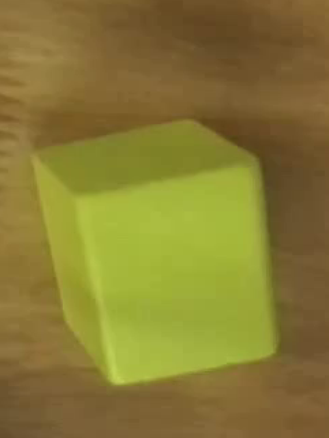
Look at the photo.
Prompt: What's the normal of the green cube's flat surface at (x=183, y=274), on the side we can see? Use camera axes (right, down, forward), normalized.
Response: x=0.16, y=0.34, z=-0.93

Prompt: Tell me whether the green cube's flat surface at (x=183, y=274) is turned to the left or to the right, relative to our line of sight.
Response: To the right

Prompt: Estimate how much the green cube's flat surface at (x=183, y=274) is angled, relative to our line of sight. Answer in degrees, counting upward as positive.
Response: -23

